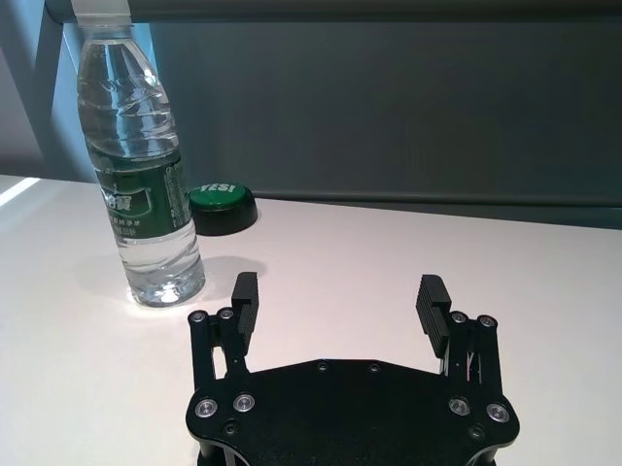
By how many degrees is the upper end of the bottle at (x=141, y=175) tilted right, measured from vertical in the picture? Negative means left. -13
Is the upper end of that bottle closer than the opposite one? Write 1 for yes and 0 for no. 1
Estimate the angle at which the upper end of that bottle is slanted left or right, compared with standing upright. 1 degree right.
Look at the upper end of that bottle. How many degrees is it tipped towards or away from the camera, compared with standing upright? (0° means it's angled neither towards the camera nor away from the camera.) 3 degrees away from the camera.
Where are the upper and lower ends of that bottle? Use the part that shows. (x=107, y=26) and (x=170, y=304)
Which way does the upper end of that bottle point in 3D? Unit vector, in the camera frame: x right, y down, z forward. (-0.01, -0.89, -0.46)
